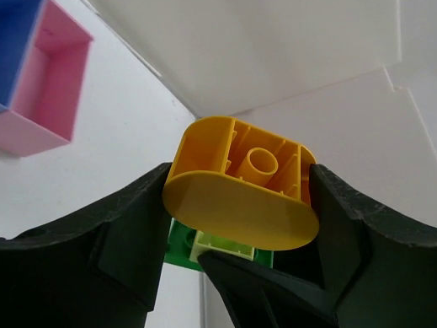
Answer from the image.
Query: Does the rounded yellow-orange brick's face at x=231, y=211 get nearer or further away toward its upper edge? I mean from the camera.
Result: Nearer
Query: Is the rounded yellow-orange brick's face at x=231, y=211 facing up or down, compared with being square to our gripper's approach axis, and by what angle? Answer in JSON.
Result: {"direction": "up", "degrees": 13}
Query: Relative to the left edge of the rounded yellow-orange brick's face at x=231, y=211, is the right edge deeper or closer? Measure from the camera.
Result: Closer
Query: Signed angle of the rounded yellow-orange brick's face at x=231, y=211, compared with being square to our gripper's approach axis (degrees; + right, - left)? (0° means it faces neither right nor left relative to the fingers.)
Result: -5
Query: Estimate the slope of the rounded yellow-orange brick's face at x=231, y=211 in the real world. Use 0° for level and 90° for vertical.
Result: 87 degrees
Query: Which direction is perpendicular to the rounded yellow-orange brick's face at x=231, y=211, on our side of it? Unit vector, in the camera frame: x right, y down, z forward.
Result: x=-0.16, y=0.68, z=-0.72
